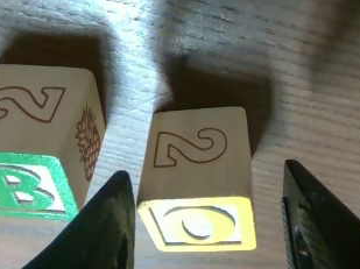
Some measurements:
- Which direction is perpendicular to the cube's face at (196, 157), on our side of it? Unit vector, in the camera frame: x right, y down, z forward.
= [-0.14, -0.69, -0.71]
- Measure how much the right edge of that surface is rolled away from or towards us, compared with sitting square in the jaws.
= Towards by 6°.
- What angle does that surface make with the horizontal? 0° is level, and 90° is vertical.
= 86°.
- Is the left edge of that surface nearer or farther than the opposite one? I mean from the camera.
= Farther.
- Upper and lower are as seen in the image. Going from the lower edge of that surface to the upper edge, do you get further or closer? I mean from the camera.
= Further.
